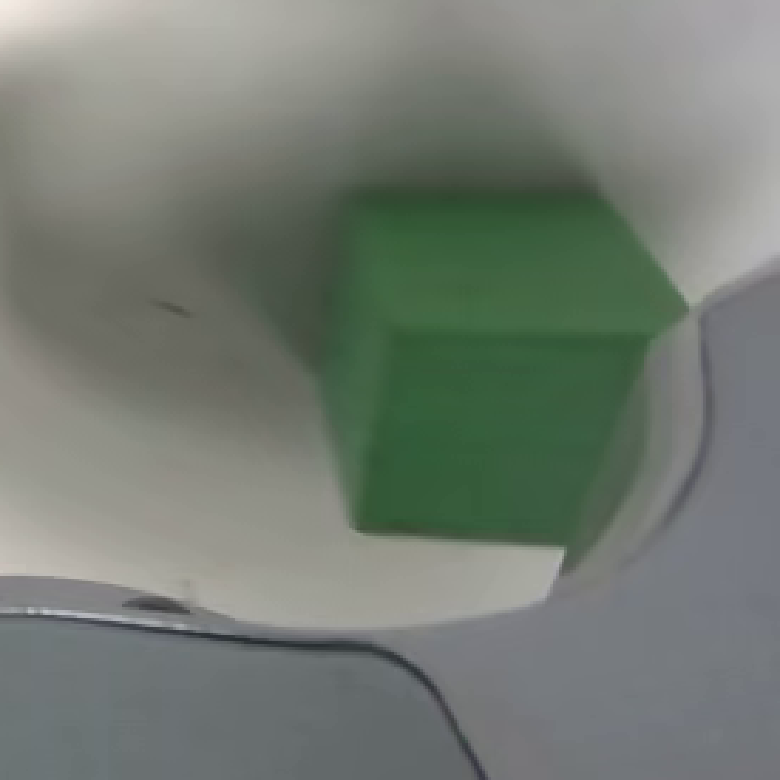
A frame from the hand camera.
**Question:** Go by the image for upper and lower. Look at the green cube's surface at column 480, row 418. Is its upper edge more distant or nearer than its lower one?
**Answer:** Nearer

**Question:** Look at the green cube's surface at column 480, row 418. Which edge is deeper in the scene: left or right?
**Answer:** The right edge

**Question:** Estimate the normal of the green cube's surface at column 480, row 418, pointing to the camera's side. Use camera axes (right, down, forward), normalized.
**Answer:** [0.16, 0.56, -0.81]

